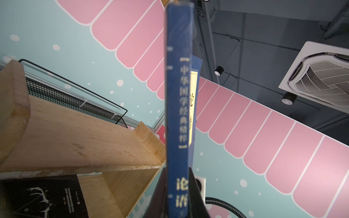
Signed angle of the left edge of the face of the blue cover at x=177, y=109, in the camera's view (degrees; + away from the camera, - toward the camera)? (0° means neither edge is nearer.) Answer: -5
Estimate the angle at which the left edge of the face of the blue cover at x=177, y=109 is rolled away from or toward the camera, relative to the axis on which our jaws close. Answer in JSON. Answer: {"direction": "toward", "degrees": 3}
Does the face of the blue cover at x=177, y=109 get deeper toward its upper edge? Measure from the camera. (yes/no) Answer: no
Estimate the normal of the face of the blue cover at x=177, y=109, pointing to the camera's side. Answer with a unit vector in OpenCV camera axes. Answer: x=0.05, y=0.24, z=-0.97
